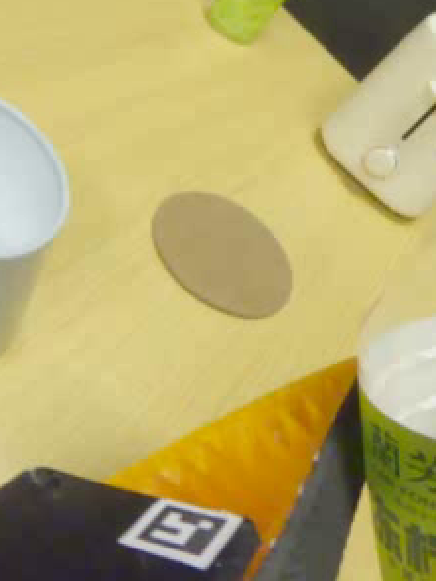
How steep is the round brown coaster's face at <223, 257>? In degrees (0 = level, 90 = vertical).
4°

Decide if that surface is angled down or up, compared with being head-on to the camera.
Up

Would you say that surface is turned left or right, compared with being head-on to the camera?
Right

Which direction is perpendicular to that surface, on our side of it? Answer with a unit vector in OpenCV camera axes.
x=0.53, y=-0.57, z=-0.62

